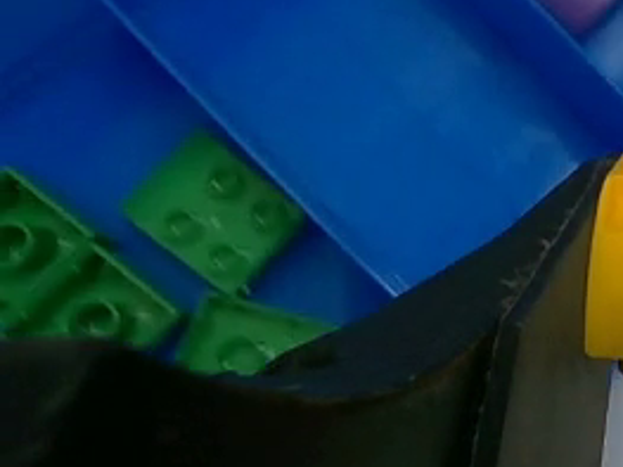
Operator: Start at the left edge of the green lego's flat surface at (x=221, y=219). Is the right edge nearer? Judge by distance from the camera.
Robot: yes
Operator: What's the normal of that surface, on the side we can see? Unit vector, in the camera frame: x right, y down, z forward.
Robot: (-0.22, -0.13, -0.97)
